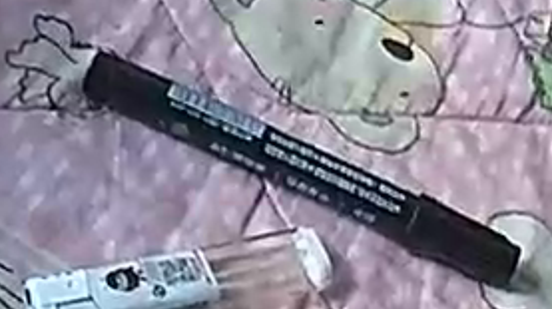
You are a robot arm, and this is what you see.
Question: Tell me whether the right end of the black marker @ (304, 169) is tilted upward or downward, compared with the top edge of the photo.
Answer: downward

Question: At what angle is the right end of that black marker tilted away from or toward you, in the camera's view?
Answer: 0 degrees

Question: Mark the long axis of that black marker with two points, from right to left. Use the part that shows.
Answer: (518, 273) and (86, 69)

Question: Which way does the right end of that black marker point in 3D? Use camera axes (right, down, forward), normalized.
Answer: x=0.91, y=0.41, z=-0.03

